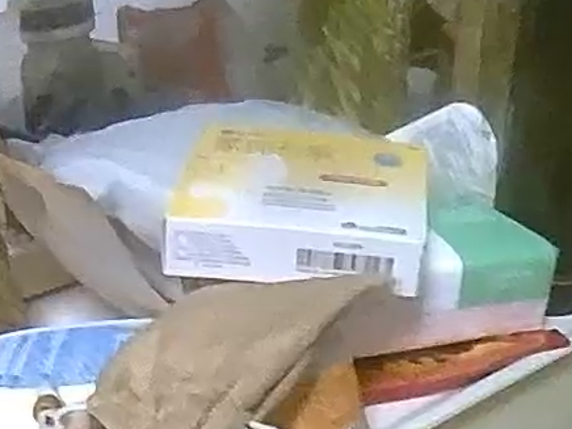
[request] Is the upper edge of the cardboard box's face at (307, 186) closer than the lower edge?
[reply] No.
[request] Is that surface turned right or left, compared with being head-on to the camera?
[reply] Right.
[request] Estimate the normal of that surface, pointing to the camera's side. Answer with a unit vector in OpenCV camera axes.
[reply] (0.08, -0.87, -0.48)
